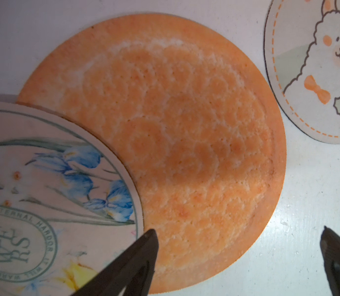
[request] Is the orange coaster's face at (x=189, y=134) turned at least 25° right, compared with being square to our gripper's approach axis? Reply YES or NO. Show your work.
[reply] Normal (right, down, forward): (-0.14, 0.08, -0.99)
Fingers: (0.33, -0.46, 0.82)
Result: NO
